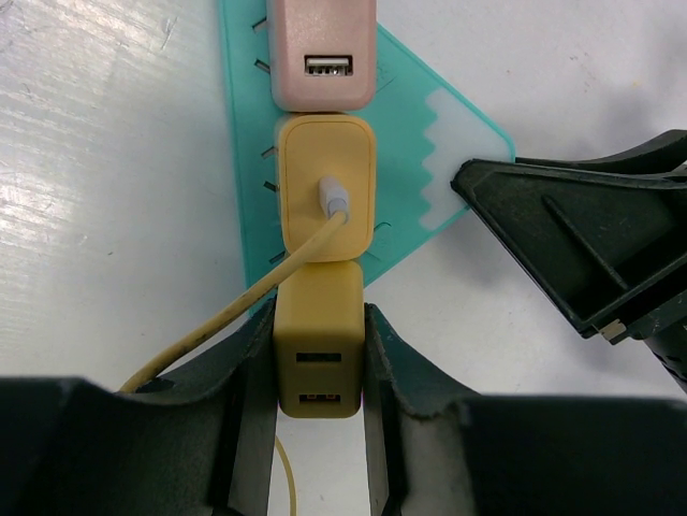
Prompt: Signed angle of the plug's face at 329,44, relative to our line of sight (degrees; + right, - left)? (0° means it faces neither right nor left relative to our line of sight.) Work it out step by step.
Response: Normal (right, down, forward): (0.29, 0.33, -0.90)
Result: 15

